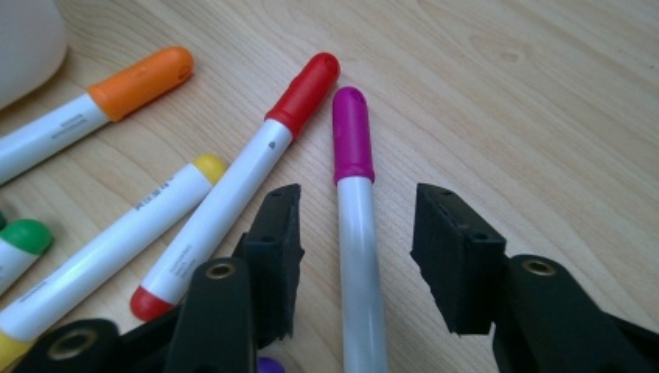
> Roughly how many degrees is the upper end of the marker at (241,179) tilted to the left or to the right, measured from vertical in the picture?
to the right by 37°
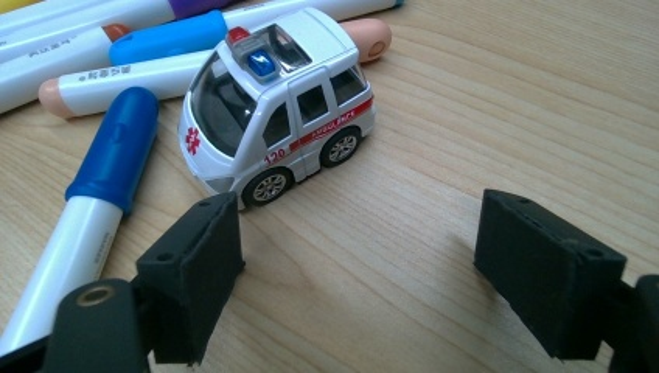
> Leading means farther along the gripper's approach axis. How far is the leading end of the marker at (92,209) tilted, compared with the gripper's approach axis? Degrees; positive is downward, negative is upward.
-41
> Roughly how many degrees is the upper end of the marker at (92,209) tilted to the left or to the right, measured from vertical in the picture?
to the right by 25°
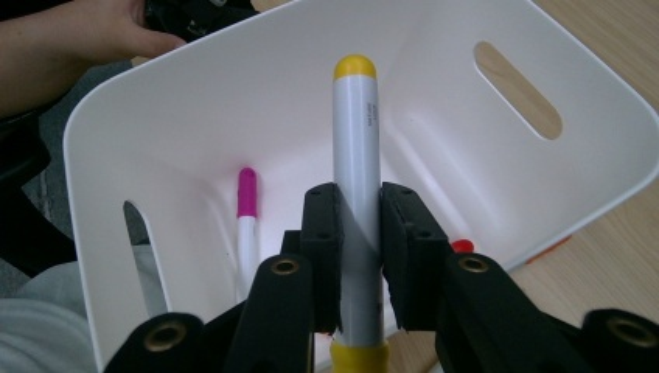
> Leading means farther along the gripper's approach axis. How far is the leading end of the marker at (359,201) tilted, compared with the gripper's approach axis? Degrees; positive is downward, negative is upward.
-62
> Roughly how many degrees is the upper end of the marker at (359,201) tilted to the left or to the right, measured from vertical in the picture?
to the left by 2°
